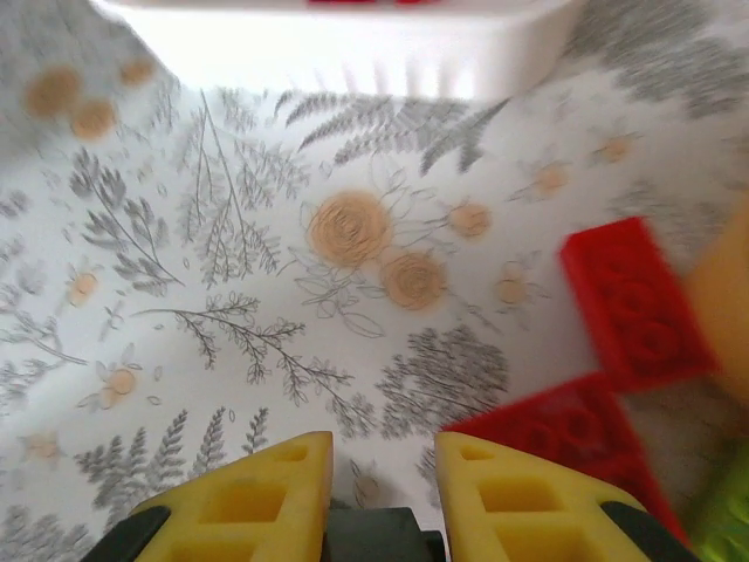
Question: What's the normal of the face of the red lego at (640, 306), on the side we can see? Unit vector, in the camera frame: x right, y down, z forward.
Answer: [-0.22, -0.25, -0.94]

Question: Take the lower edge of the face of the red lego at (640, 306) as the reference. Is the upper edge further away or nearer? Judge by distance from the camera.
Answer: further away

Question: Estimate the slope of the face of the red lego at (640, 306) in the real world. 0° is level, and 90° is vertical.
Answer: 6 deg

